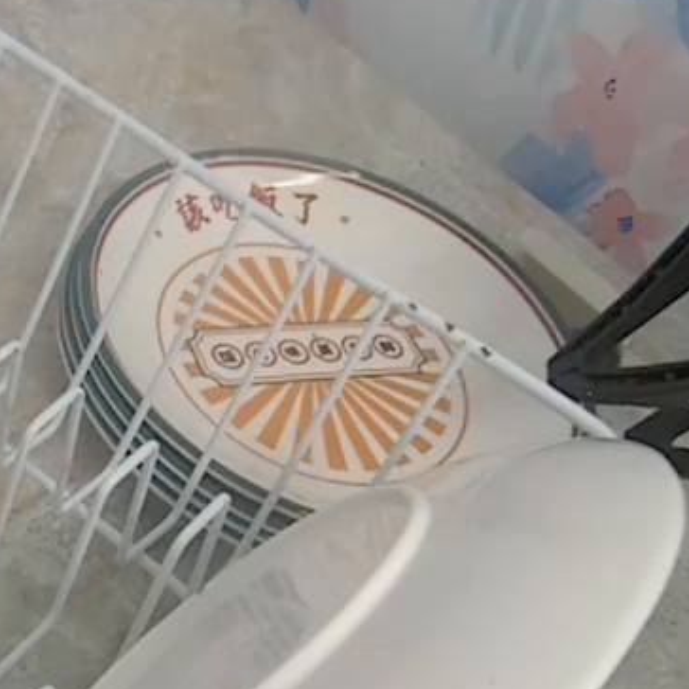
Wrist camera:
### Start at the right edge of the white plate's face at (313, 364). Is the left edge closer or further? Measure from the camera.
Closer.

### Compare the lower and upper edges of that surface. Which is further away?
Upper.

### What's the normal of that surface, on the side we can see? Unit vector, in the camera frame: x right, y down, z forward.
x=0.34, y=-0.69, z=-0.63

